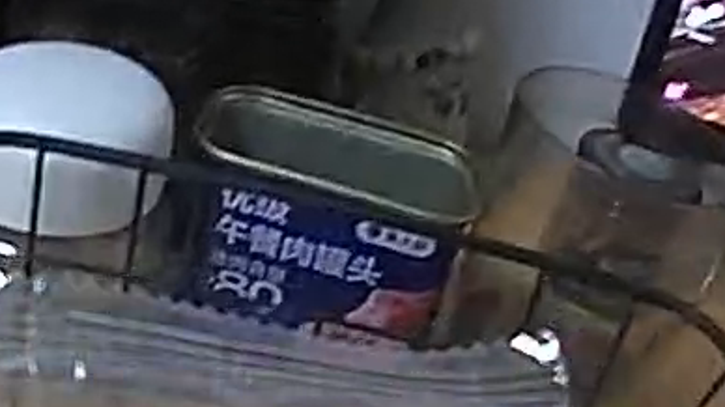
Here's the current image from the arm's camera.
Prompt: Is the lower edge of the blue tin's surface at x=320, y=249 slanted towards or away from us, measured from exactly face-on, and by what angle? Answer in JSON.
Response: {"direction": "away", "degrees": 33}

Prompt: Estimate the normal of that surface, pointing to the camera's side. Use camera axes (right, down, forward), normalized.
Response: [-0.10, 0.51, -0.85]

